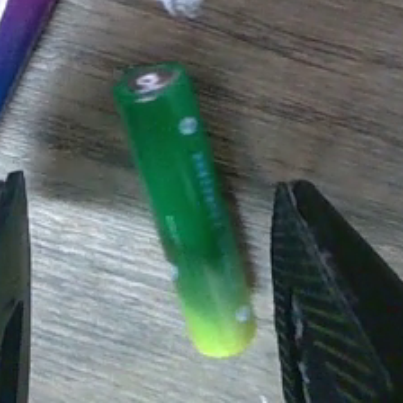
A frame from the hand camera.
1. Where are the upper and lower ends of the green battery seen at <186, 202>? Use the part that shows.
<144, 64> and <233, 355>
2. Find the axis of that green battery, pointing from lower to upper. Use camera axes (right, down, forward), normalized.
x=-0.25, y=-0.81, z=-0.53
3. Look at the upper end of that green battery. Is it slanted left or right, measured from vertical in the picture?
left
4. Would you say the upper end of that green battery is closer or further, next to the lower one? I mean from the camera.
closer
